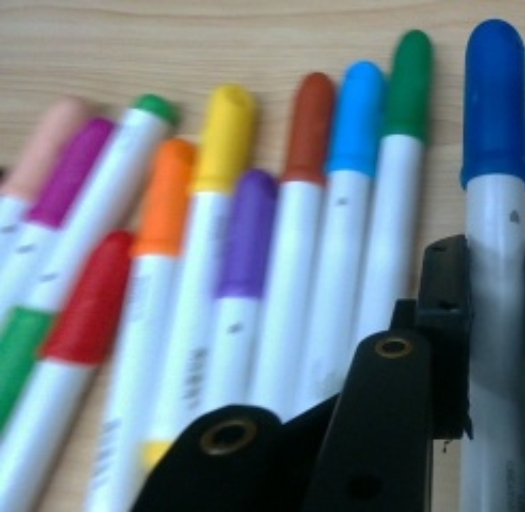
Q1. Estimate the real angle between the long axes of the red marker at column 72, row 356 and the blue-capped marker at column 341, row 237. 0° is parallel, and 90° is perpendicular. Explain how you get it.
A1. Ends: upper column 122, row 231; lower column 6, row 510
Axis, lower to upper (right, down, forward): (0.28, -0.95, 0.13)
Other ends: upper column 364, row 61; lower column 320, row 411
Other axis, lower to upper: (0.15, -0.96, 0.22)
Result: 9 deg.

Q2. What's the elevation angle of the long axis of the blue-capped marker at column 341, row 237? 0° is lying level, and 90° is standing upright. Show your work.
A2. Ends: upper column 364, row 61; lower column 320, row 411
Axis, lower to upper (right, down, forward): (0.15, -0.96, 0.22)
Up: (-0.48, -0.29, -0.83)
Result: 1 deg.

